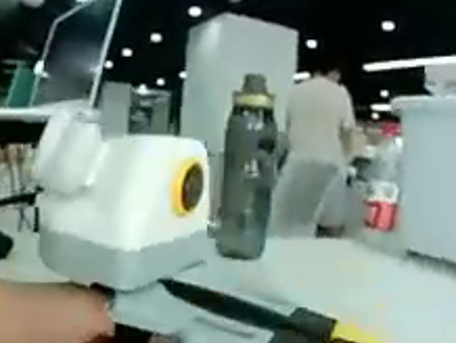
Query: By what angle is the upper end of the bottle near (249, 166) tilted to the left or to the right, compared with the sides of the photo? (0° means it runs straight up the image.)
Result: 4 degrees to the right
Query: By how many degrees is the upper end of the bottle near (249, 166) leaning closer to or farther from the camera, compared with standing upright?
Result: 2 degrees farther from the camera
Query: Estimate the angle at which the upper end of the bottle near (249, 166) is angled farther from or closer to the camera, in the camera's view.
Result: 0 degrees
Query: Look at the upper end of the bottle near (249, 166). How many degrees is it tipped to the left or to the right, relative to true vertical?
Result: 2 degrees to the left
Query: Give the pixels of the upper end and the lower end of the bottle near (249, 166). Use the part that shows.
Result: (253, 74) and (241, 258)
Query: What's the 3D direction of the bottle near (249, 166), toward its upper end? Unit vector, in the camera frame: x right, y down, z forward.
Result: x=0.07, y=-1.00, z=-0.01
